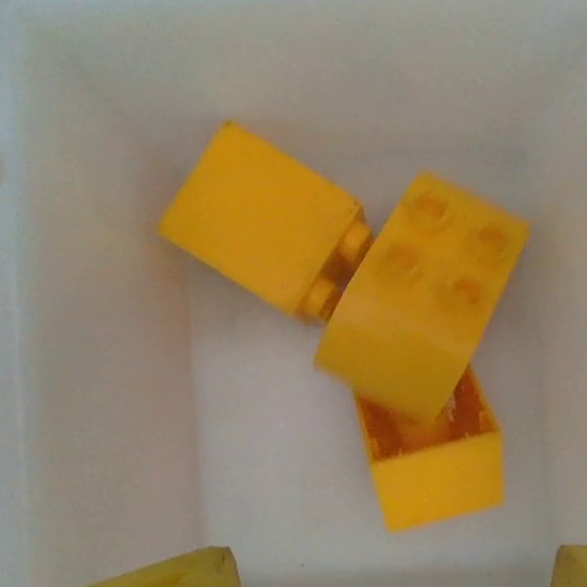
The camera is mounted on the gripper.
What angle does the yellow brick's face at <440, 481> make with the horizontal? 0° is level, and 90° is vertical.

8 deg

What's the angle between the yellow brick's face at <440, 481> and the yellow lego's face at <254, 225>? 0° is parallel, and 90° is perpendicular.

7 deg

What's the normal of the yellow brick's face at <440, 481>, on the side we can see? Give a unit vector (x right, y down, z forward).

x=-0.17, y=0.02, z=-0.99

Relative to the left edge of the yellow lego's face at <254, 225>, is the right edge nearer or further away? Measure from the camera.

nearer

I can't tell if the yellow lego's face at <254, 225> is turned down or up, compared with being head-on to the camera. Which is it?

up

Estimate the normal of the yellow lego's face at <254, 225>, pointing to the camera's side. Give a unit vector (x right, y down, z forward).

x=-0.11, y=-0.09, z=-0.99

